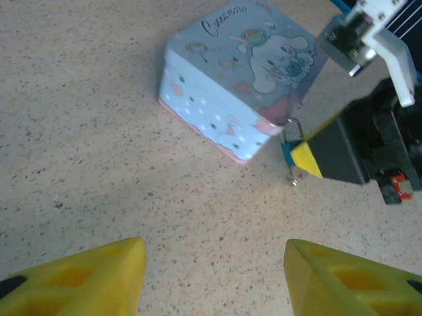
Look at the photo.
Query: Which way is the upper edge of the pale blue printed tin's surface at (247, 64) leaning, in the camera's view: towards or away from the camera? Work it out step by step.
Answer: Normal (right, down, forward): x=0.29, y=-0.46, z=-0.84
Result: Away.
